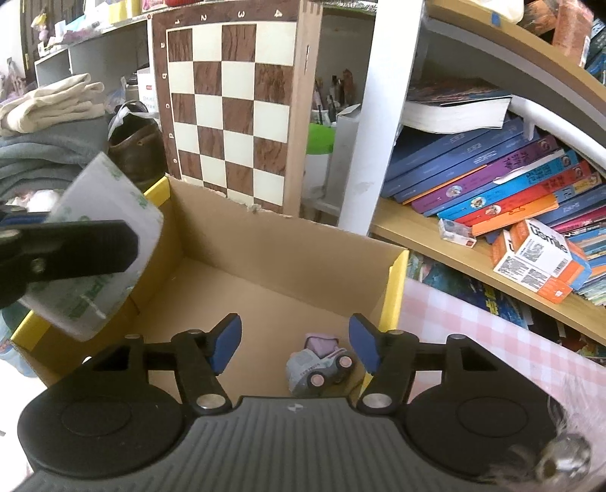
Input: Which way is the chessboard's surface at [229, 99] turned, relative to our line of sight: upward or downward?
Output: downward
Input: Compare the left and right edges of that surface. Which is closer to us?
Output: the right edge
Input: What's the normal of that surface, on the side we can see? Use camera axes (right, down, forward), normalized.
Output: [-0.40, 0.62, -0.68]
